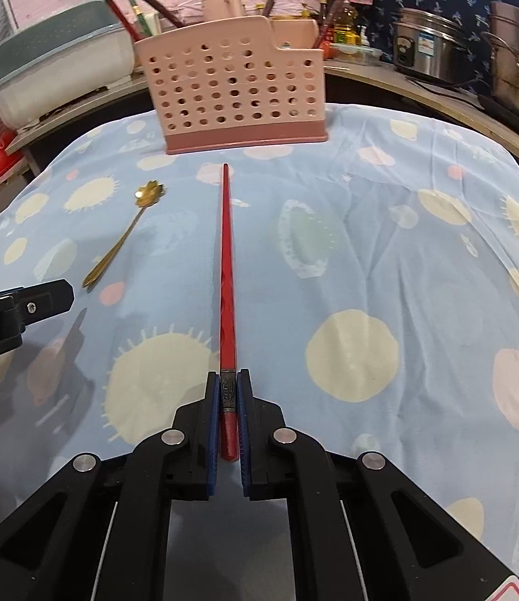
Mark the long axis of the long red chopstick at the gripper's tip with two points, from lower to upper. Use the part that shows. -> [229, 461] and [225, 163]
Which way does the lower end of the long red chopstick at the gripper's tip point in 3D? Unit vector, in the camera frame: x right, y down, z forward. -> (0.08, 0.77, -0.63)
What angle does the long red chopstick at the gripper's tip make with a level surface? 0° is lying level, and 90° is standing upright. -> 3°
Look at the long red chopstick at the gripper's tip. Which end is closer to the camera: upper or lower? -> The lower end
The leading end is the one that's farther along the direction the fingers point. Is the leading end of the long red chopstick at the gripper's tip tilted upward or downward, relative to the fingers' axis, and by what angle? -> Upward by 38°
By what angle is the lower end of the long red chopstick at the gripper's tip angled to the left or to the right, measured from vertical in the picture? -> To the right by 1°
